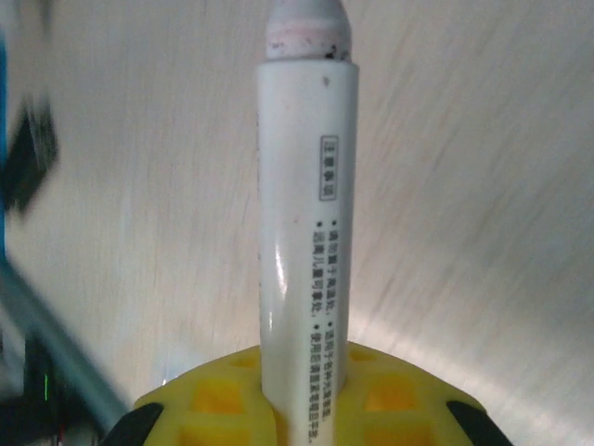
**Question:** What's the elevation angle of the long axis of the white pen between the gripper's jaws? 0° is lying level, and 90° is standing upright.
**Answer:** 5 deg

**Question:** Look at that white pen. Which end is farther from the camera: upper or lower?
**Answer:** lower

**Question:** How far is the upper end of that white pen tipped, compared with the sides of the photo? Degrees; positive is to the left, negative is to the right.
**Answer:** -1

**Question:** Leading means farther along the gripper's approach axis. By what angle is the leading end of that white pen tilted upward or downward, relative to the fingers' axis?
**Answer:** up by 75 deg

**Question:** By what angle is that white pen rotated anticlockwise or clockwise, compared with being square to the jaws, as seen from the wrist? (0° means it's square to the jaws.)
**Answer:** clockwise by 2 deg

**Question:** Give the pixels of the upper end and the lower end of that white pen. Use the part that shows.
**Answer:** 310,0 and 301,445

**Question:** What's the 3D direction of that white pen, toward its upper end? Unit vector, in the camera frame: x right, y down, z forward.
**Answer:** [0.02, -0.98, -0.18]

